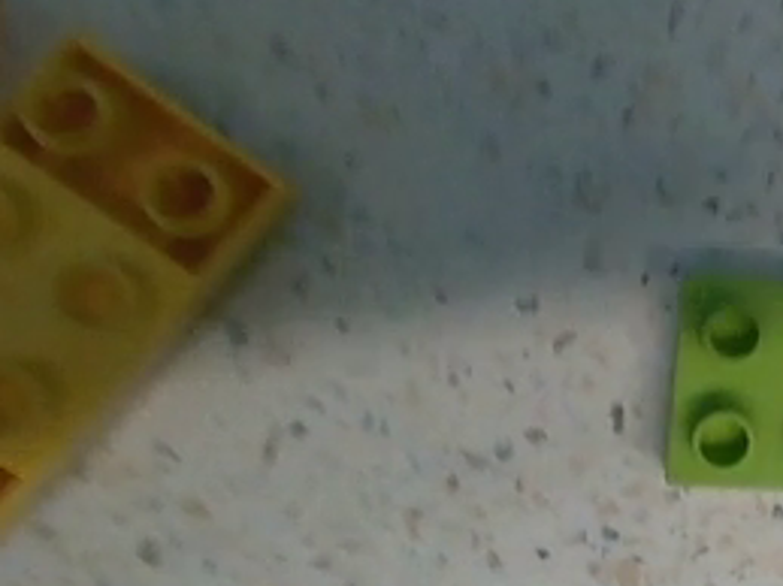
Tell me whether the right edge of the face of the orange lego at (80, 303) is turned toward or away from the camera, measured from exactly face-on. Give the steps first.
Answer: Normal (right, down, forward): [-0.16, 0.09, -0.98]
Result: Toward the camera.
